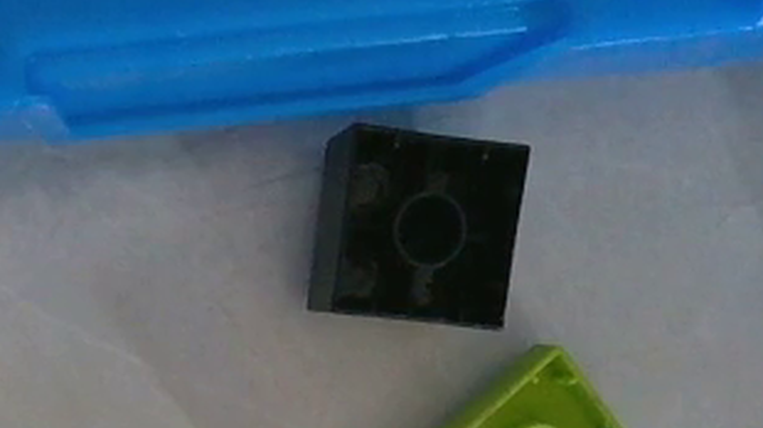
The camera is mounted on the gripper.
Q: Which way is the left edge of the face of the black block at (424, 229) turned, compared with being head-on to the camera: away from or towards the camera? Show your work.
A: Normal (right, down, forward): (0.26, -0.08, -0.96)
Result: towards
